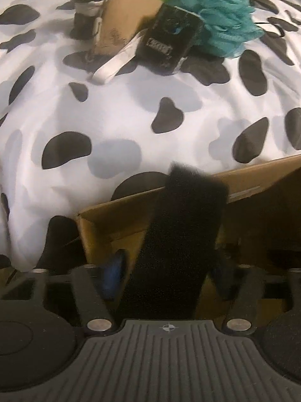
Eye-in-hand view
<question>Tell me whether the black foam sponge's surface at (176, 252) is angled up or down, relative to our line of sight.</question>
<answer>up</answer>
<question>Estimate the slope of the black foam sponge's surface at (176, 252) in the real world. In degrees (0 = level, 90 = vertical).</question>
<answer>13 deg</answer>
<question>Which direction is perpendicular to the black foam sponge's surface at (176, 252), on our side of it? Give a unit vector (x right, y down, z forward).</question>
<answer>(0.02, -0.46, -0.89)</answer>
